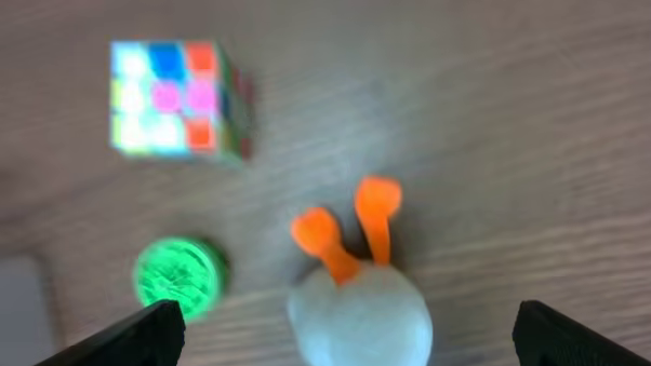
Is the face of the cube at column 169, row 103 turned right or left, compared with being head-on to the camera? Left
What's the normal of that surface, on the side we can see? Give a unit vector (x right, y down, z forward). (-0.09, -0.02, -1.00)
